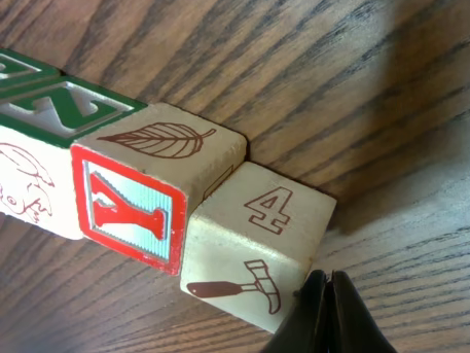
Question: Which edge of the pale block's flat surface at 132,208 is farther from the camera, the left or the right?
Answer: left

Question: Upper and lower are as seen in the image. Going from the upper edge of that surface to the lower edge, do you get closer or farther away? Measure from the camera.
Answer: farther away

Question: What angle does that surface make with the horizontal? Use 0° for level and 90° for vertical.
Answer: 4°

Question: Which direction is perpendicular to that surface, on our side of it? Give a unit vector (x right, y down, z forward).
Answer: (-0.42, 0.42, -0.81)

